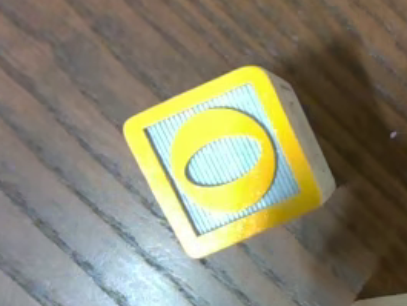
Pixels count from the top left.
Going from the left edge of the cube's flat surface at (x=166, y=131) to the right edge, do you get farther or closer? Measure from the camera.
closer

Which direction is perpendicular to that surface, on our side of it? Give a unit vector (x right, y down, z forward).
x=-0.33, y=0.02, z=-0.94

